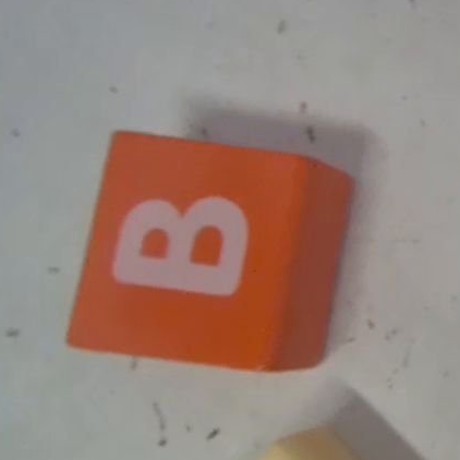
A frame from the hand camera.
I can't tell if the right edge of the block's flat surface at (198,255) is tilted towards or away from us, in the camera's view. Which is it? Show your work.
Normal (right, down, forward): (-0.51, -0.16, -0.85)
Result: towards
